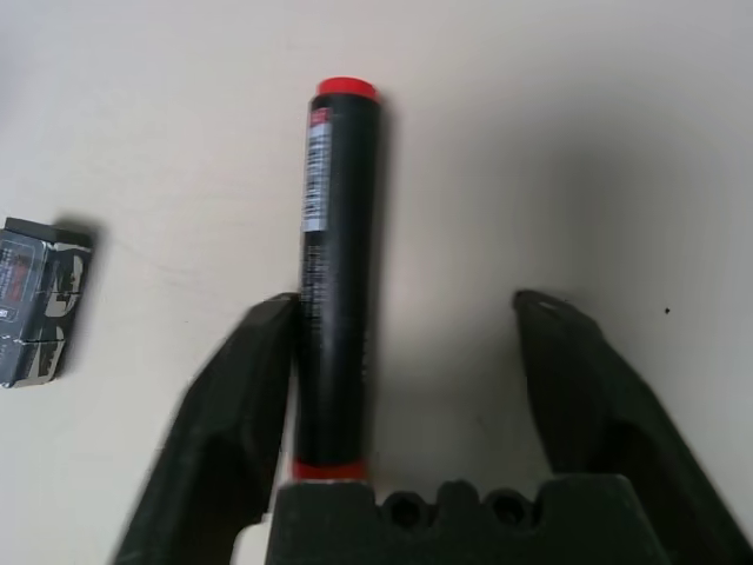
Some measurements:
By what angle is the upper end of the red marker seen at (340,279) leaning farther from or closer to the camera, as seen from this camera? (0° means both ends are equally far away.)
2 degrees farther from the camera
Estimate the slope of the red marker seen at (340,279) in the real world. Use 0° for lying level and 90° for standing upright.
0 degrees
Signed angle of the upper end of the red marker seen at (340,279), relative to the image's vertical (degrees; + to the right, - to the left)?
3
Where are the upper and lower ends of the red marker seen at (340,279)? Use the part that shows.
(349,77) and (331,481)
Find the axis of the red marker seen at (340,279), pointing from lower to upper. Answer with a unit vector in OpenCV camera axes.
x=0.04, y=-1.00, z=0.03
